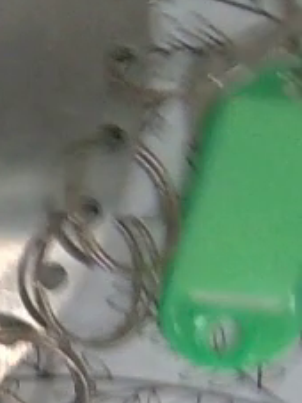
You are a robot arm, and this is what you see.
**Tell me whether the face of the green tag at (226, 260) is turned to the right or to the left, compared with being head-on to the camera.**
Right.

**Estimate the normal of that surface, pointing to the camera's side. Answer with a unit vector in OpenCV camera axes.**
(0.35, 0.01, -0.94)

